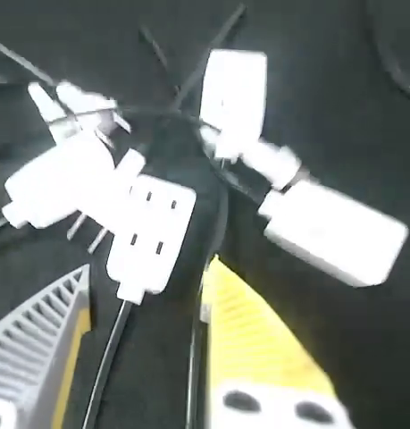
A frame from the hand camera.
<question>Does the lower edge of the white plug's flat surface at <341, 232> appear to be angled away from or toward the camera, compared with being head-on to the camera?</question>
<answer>Toward the camera.</answer>
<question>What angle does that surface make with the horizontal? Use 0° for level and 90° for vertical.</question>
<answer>11 degrees.</answer>
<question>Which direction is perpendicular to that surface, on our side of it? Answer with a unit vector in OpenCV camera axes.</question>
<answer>[-0.01, -0.39, -0.92]</answer>
